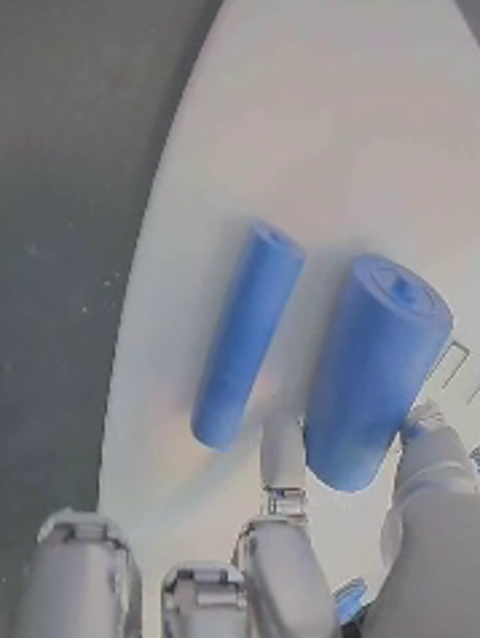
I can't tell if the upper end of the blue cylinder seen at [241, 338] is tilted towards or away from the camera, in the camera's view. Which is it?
Towards.
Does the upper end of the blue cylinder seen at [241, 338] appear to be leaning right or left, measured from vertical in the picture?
Right.
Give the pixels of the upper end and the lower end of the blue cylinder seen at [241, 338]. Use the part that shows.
[284, 233] and [205, 445]
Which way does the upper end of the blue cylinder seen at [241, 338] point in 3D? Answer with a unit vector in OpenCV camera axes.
[0.38, -0.85, -0.36]
